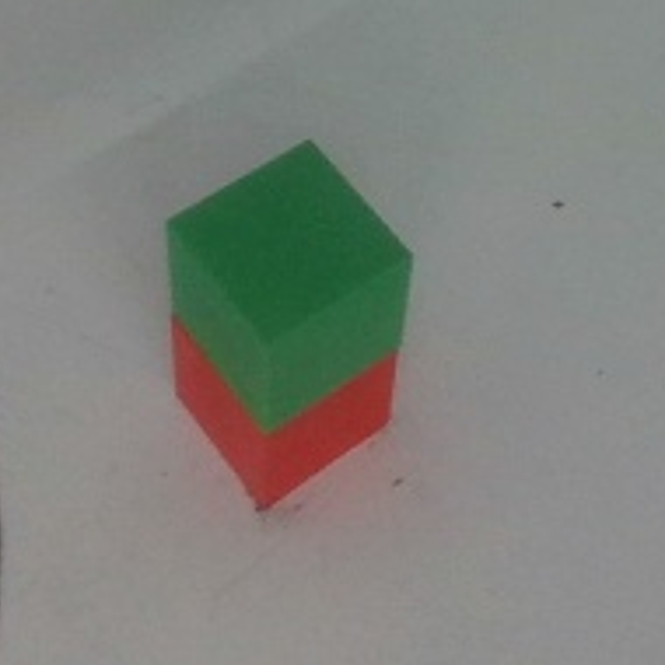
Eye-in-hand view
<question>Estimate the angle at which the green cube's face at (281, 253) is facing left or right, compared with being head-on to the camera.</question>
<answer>4 deg left.</answer>
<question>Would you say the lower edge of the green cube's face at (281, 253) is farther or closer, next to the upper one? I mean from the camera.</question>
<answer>Closer.</answer>
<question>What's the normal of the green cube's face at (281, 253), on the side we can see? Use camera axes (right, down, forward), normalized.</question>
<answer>(-0.04, -0.49, -0.87)</answer>
